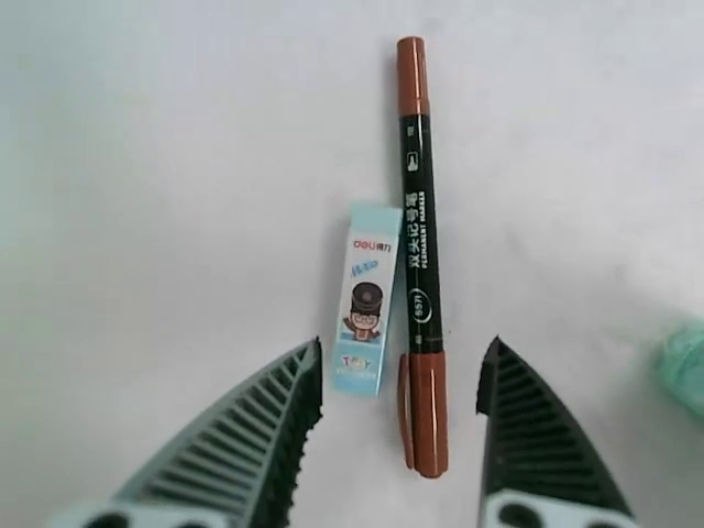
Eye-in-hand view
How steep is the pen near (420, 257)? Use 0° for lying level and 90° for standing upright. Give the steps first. Ends: lower (428, 476); upper (412, 36)
Axis, upper to lower (right, down, forward): (0.04, 1.00, -0.01)
Up: (-0.10, 0.00, -1.00)
Result: 0 deg
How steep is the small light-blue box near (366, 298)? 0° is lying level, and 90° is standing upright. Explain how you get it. Ends: upper (379, 206); lower (352, 393)
Axis, lower to upper (right, down, forward): (0.14, -0.99, -0.03)
Up: (-0.10, 0.00, -1.00)
Result: 1 deg
